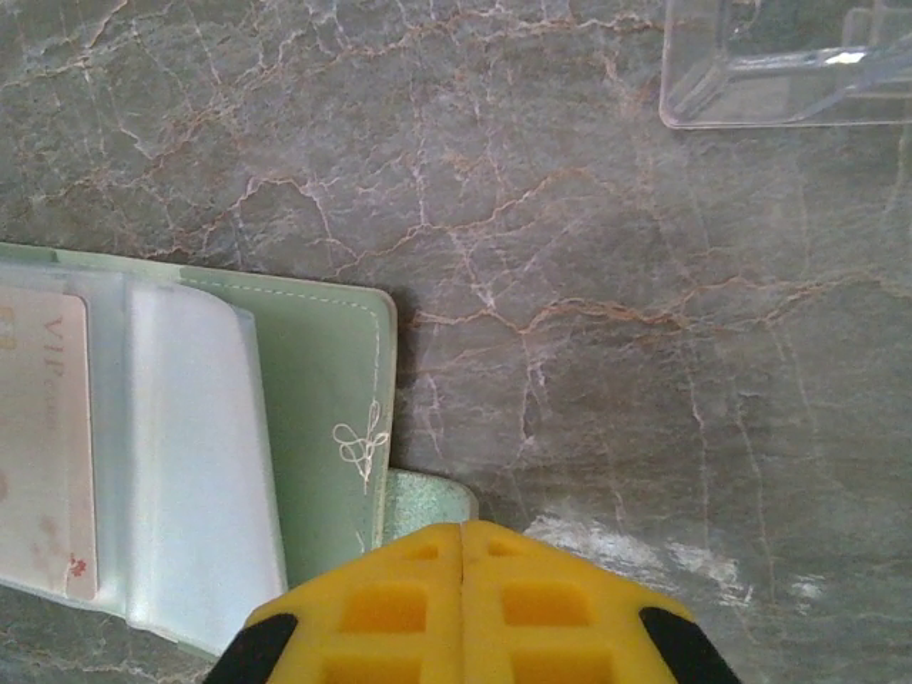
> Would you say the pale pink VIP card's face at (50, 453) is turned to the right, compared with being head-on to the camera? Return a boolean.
false
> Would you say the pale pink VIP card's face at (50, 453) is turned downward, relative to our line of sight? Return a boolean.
true
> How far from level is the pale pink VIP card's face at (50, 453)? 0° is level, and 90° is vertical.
0 degrees
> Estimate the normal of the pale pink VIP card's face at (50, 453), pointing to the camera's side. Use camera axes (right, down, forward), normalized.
x=-0.31, y=0.14, z=-0.94
